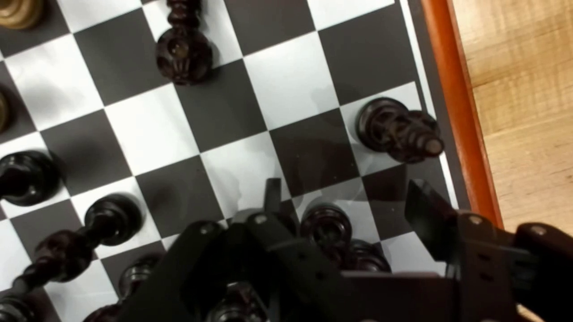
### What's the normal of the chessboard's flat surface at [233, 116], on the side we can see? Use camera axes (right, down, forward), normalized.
x=-0.04, y=0.20, z=-0.98

